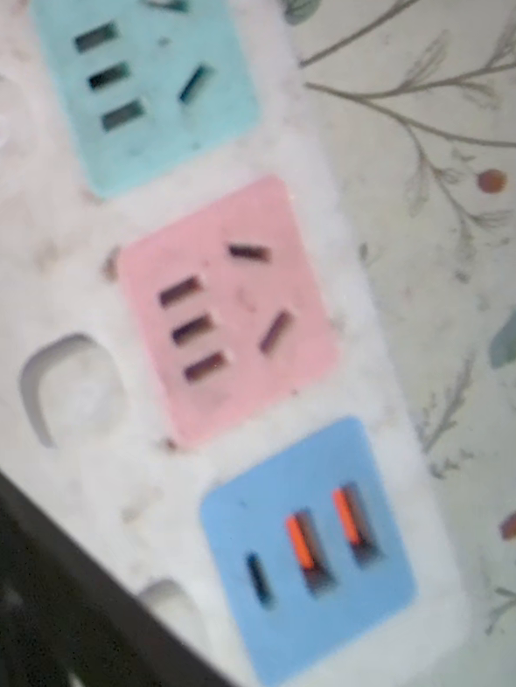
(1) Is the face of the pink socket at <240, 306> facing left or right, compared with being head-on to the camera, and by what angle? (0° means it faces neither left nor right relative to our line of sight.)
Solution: right by 50°
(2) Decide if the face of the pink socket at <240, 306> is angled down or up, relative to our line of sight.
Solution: down
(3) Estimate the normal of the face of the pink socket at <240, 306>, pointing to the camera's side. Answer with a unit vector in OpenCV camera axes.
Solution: x=0.76, y=0.20, z=-0.62
